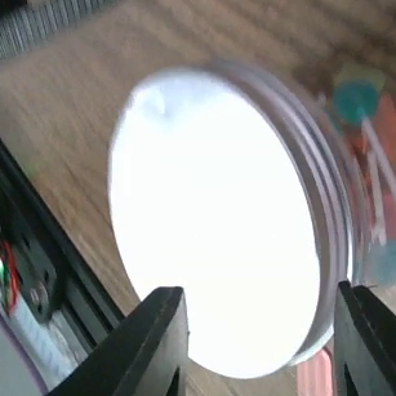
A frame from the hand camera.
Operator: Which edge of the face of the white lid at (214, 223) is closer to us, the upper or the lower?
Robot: Upper
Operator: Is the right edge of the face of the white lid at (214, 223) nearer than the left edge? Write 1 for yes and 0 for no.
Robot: 1
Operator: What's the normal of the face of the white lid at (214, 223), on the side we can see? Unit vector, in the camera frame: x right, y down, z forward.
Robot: [-0.73, 0.25, -0.63]
